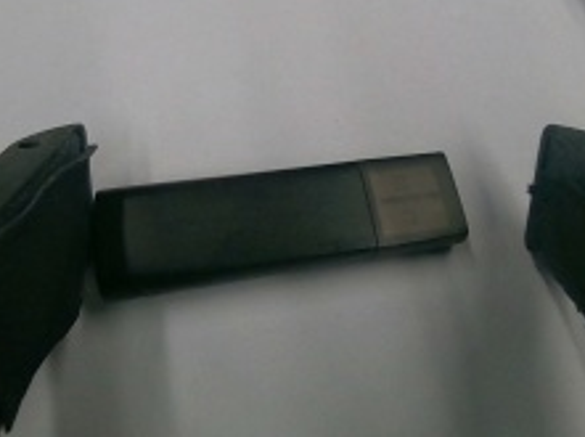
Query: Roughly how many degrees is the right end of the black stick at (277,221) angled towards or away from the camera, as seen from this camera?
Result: away from the camera by 5 degrees
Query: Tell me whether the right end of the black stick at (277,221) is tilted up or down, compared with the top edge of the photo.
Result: up
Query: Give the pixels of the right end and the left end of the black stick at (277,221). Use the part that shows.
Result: (461,195) and (93,247)
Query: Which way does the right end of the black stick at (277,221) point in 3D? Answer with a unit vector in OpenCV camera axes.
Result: (0.98, -0.14, 0.10)
